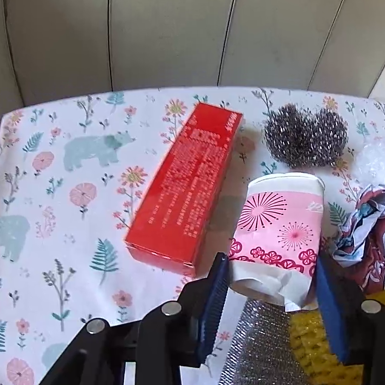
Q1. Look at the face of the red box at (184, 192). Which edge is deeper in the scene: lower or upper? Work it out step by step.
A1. Normal (right, down, forward): x=0.05, y=-0.59, z=-0.81
Result: upper

